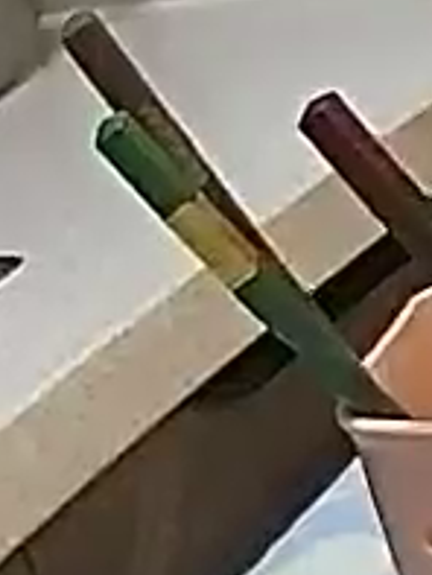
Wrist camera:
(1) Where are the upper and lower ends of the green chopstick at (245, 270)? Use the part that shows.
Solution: (102, 116) and (392, 422)
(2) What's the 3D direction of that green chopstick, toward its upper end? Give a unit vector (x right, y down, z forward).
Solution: x=-0.65, y=-0.64, z=-0.42
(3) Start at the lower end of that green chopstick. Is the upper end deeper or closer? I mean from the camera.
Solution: closer
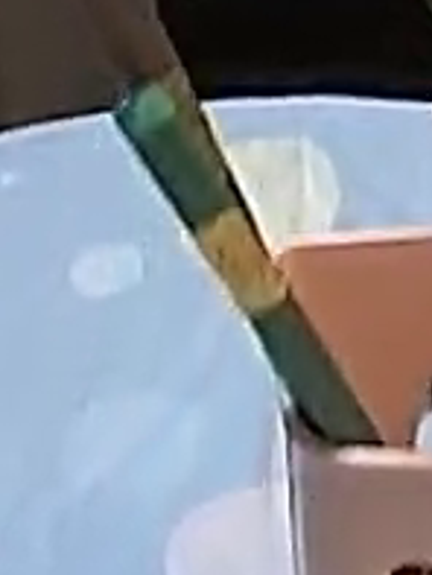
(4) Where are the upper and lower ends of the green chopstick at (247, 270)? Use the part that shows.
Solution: (137, 83) and (357, 457)
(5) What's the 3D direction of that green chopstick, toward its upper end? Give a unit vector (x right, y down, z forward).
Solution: x=-0.34, y=-0.54, z=-0.77
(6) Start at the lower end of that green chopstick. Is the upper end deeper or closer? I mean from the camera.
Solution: closer
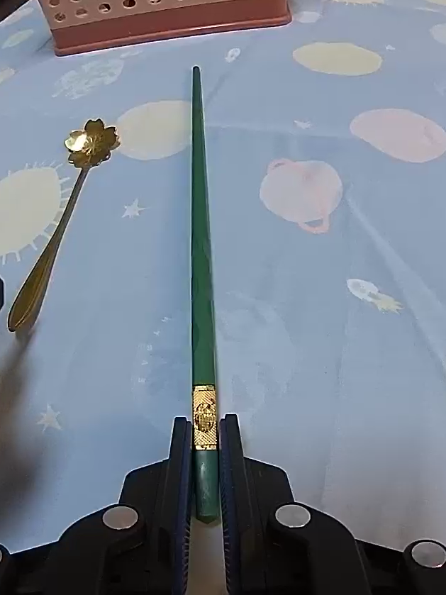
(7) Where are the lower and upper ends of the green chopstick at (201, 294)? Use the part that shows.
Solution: (207, 522) and (196, 66)
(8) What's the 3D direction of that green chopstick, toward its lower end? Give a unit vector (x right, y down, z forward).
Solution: x=0.05, y=0.82, z=-0.56
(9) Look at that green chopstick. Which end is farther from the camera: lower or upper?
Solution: the upper end
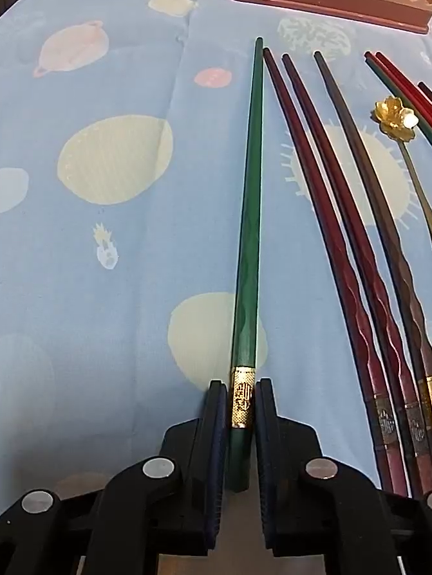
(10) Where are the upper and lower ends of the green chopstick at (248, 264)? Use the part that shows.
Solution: (259, 38) and (236, 491)
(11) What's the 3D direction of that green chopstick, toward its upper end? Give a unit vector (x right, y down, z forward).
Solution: x=0.08, y=-0.90, z=0.42
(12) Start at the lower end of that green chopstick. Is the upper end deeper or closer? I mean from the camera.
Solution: deeper
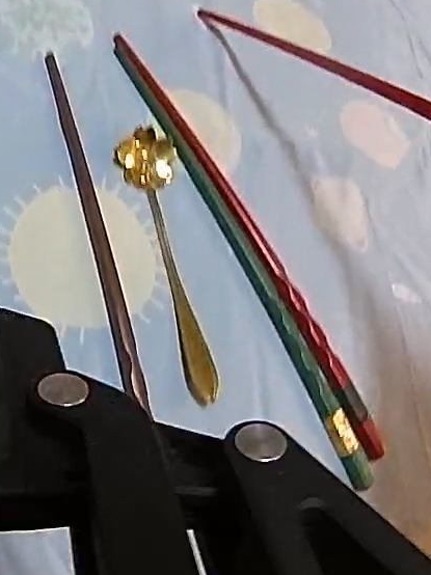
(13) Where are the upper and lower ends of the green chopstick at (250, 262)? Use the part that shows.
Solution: (112, 41) and (366, 490)
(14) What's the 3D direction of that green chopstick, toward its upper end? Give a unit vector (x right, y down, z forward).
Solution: x=-0.50, y=-0.86, z=0.10
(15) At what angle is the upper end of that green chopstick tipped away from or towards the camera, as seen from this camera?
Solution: 7° away from the camera
